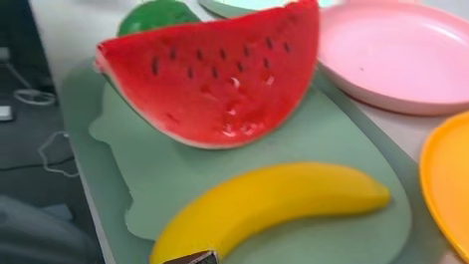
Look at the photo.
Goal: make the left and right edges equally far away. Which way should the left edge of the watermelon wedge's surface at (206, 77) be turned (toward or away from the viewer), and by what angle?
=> Turn it 25 degrees away from the viewer.
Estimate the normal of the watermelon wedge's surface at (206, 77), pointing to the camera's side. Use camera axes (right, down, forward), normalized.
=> (0.48, 0.10, -0.87)
